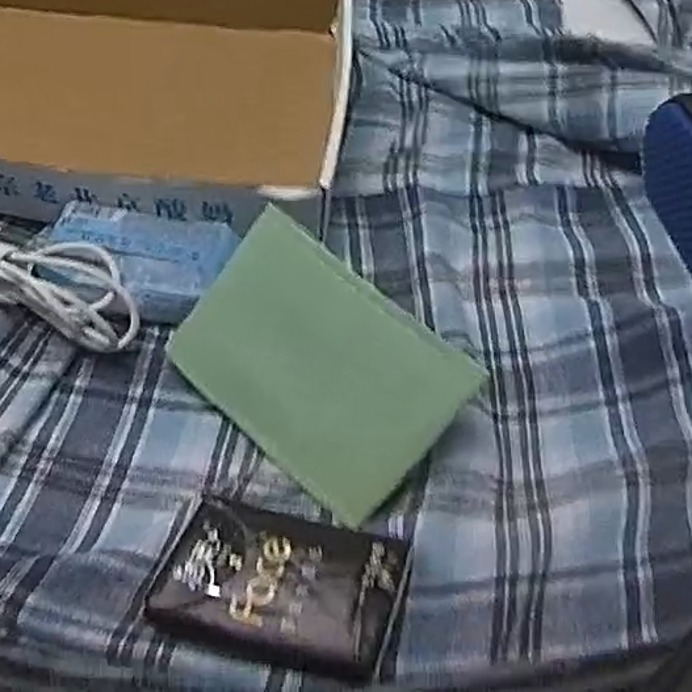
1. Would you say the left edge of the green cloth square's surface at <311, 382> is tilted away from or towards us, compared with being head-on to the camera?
away
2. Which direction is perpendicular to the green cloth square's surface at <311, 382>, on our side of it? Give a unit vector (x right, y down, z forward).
(-0.44, 0.07, -0.89)
